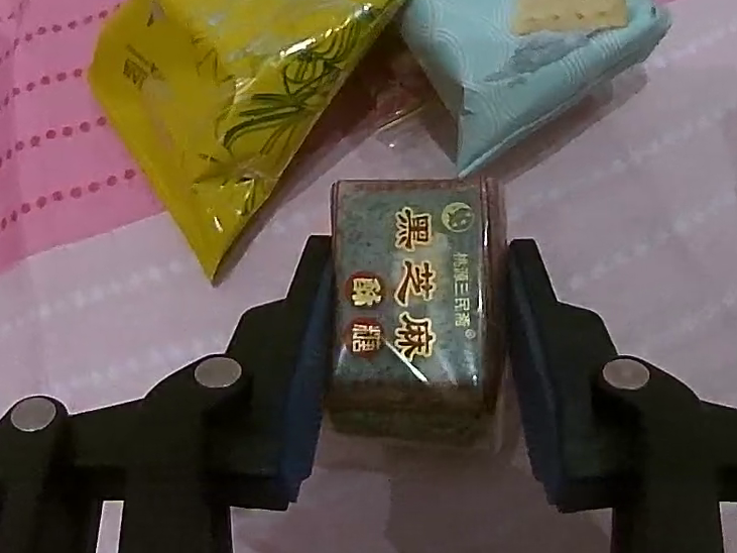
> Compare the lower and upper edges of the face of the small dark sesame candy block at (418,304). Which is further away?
upper
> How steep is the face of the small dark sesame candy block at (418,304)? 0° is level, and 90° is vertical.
2°
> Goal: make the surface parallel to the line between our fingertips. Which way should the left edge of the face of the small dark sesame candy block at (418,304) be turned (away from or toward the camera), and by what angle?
turn it 4° toward the camera
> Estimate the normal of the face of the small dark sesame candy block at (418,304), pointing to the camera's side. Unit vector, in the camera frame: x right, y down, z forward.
[-0.13, -0.24, -0.96]
